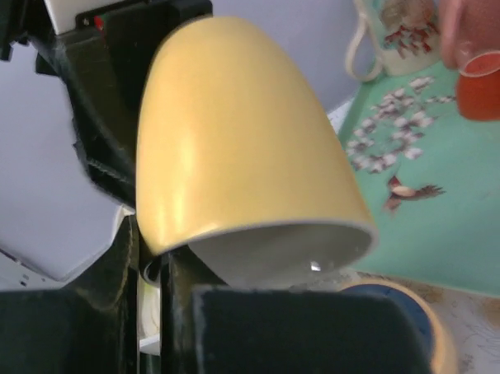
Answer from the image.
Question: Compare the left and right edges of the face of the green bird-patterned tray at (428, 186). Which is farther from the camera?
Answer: the left edge

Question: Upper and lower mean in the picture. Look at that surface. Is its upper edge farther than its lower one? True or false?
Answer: true

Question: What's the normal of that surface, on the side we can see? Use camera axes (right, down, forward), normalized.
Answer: [-0.52, -0.62, -0.59]

